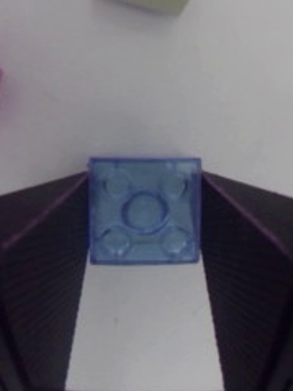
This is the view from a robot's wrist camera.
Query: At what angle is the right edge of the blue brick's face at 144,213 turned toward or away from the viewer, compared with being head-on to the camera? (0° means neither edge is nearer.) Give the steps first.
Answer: Normal (right, down, forward): [-0.02, 0.12, -0.99]
Result: toward by 1 deg
